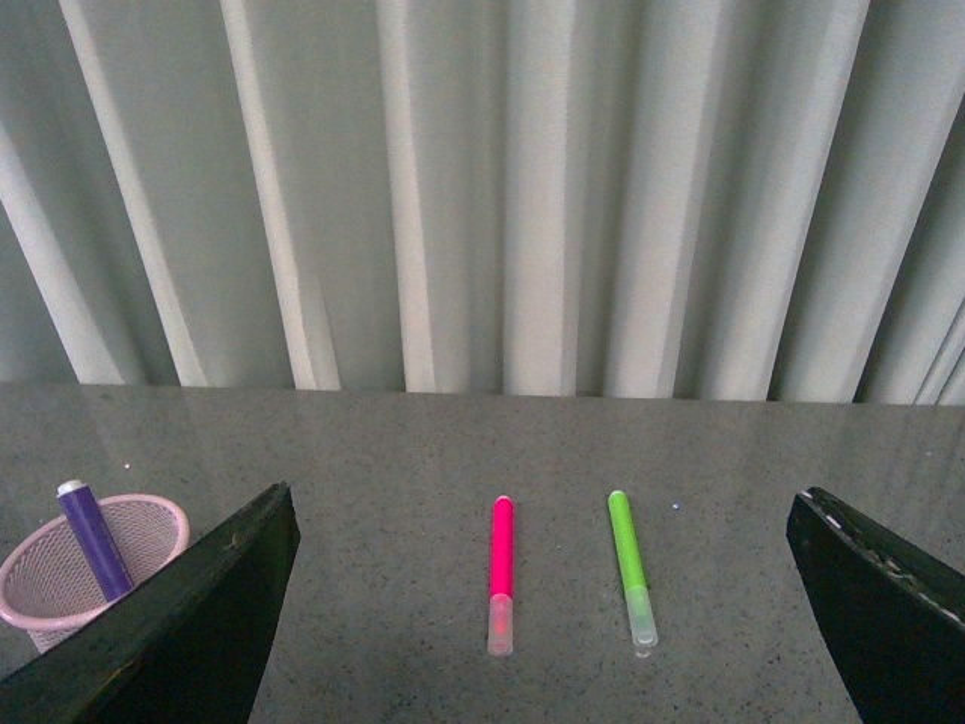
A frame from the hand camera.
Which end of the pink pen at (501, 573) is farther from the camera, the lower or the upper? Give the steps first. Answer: Ends: upper (503, 496); lower (499, 655)
Axis, lower to upper (right, down, forward): (0.04, -0.48, 0.87)
Result: Upper
